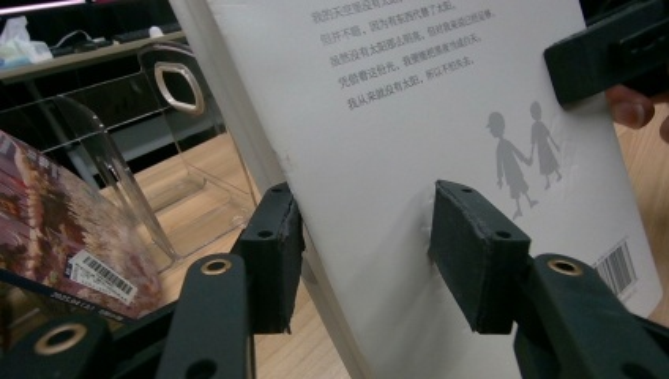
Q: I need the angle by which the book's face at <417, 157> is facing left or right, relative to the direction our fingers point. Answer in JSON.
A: {"direction": "right", "degrees": 25}
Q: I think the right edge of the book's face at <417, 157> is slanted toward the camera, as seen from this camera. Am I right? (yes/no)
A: No.
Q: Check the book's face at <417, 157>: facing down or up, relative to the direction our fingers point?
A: Up.
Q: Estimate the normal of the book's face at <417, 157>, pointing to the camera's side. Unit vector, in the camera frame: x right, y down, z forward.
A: (0.40, -0.04, -0.92)
